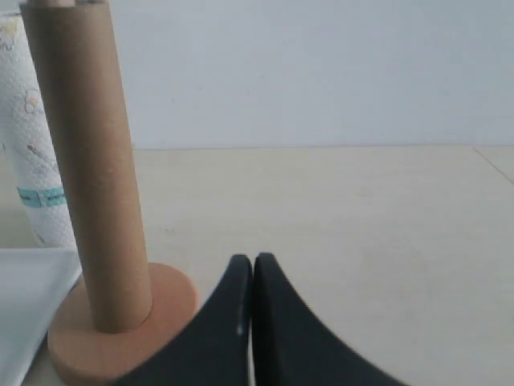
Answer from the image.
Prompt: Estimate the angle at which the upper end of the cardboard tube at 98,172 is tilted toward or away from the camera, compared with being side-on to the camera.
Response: 31° toward

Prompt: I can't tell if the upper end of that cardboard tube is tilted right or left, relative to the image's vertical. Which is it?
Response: left

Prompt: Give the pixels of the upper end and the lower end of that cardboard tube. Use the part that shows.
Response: 67,3 and 126,331

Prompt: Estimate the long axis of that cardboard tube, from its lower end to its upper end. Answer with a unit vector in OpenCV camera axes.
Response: [0.03, -0.86, -0.51]

